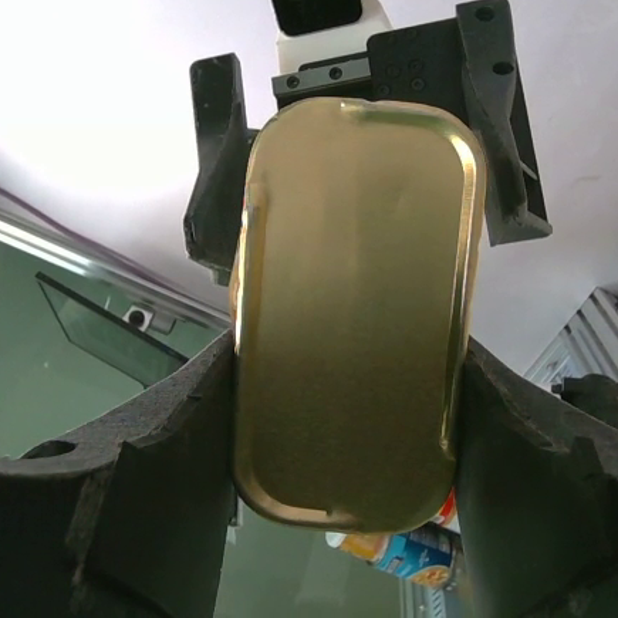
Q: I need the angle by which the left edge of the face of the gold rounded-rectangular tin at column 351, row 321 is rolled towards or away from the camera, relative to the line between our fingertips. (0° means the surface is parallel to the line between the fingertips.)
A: 3 degrees away from the camera
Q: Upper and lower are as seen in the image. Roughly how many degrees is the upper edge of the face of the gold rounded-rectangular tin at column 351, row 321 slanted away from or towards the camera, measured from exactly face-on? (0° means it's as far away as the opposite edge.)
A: 7 degrees towards the camera
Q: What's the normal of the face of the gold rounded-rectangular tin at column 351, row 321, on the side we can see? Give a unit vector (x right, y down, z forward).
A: [-0.12, 0.10, -0.99]
